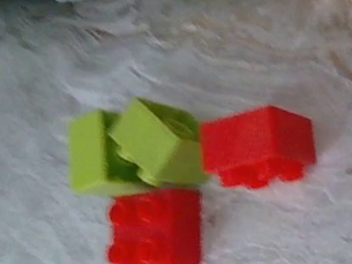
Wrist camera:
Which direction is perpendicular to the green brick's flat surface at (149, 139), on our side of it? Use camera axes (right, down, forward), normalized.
x=-0.66, y=-0.15, z=-0.74
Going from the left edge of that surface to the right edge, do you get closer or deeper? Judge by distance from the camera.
Closer
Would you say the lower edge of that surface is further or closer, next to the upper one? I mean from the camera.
Closer
